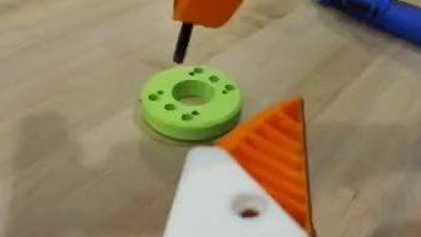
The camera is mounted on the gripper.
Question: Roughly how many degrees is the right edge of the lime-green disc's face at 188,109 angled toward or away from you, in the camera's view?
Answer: 1° away from me

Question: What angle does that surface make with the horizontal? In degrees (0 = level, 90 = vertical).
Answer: 1°

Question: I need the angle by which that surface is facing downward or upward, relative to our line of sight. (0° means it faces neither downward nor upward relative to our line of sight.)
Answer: 49° upward

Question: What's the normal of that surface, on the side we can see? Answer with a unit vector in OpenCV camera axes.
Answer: [0.04, -0.74, -0.67]

